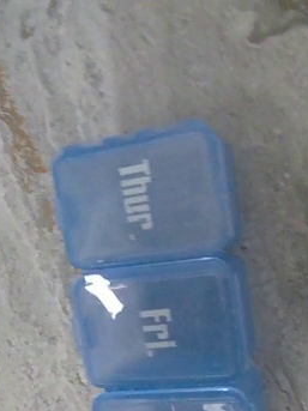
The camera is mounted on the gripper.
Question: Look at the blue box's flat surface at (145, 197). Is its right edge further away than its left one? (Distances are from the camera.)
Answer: no

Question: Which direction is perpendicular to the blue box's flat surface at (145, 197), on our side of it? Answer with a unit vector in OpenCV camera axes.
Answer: x=-0.37, y=0.00, z=-0.93

